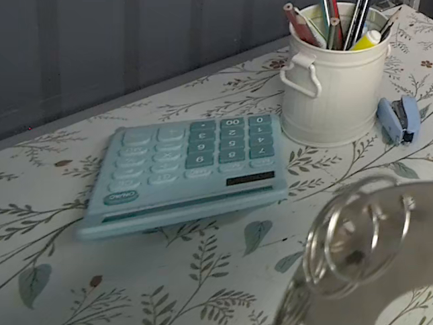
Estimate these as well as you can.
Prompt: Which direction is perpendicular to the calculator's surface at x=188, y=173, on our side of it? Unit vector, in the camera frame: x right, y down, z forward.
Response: x=-0.04, y=-0.81, z=-0.59

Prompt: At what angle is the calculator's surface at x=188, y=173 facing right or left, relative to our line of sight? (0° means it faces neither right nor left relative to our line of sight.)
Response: 5 deg left

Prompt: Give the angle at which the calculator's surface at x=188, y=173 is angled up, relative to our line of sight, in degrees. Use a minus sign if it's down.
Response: 53

